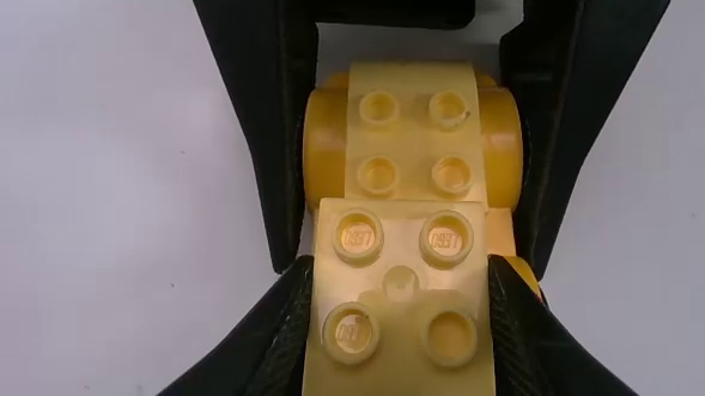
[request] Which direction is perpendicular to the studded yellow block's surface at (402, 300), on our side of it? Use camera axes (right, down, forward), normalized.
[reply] [-0.13, -0.27, -0.95]
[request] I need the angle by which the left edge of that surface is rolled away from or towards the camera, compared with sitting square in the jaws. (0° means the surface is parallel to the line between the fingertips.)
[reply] 3° away
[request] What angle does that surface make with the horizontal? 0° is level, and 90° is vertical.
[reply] 2°
